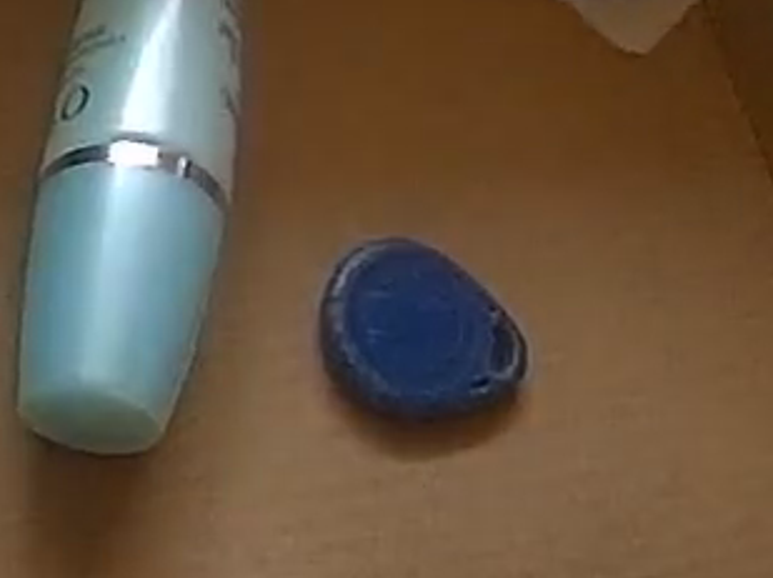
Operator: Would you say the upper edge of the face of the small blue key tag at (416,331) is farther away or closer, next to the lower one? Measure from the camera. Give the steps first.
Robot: Normal (right, down, forward): [0.42, -0.41, -0.81]
Result: Farther away
